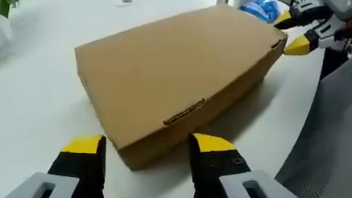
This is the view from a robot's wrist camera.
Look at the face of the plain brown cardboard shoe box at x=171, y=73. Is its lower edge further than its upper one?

No

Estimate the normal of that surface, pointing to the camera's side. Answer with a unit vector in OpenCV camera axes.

(0.09, -0.61, -0.79)

